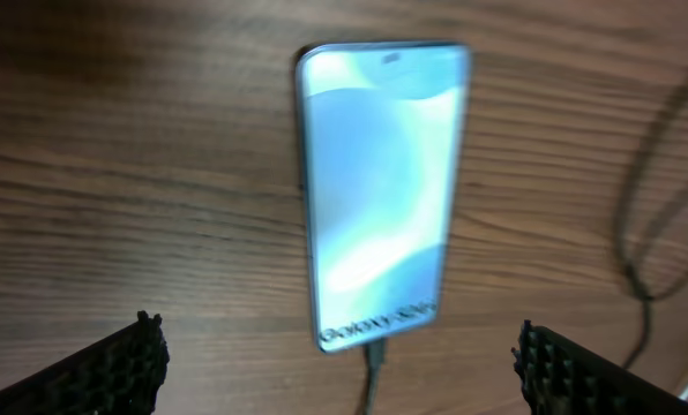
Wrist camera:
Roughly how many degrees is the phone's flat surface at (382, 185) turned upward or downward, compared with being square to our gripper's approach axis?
0°
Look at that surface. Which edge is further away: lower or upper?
the lower edge
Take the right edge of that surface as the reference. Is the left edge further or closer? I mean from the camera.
closer
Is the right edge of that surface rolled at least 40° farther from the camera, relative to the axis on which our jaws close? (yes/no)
no
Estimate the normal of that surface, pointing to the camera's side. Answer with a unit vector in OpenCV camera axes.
(0.33, 0.42, -0.85)
